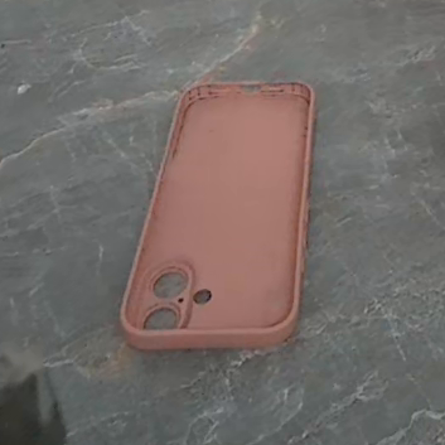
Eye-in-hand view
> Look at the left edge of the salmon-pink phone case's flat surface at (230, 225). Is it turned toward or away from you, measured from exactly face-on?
Away.
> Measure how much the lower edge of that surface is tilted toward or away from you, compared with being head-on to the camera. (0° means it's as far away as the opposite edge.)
40 degrees toward.
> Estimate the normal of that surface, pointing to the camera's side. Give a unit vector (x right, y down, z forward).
x=-0.15, y=-0.64, z=-0.75
